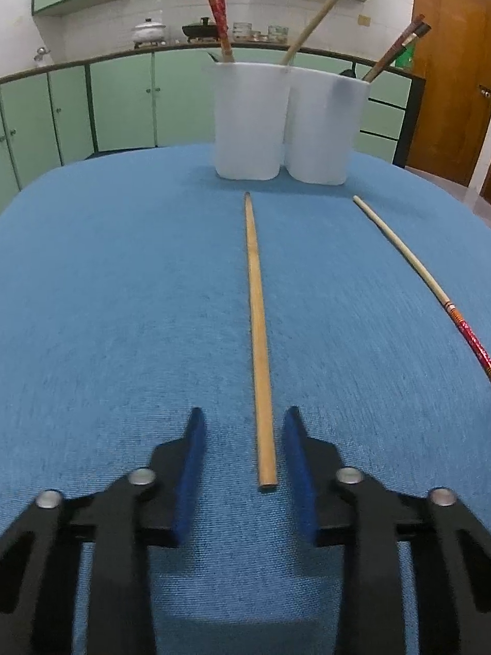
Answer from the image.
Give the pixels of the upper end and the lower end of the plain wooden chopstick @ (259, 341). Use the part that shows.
(247, 192) and (268, 489)
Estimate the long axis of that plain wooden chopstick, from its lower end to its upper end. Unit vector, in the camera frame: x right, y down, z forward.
(-0.03, -0.75, 0.66)
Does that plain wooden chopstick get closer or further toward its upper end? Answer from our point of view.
further
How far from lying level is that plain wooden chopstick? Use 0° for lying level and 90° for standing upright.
0 degrees
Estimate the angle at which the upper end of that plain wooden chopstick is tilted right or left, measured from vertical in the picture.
4 degrees left
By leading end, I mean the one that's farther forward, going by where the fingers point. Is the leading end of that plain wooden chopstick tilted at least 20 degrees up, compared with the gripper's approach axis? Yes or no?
yes
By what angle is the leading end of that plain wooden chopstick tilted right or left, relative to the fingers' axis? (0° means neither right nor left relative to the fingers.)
1 degree left
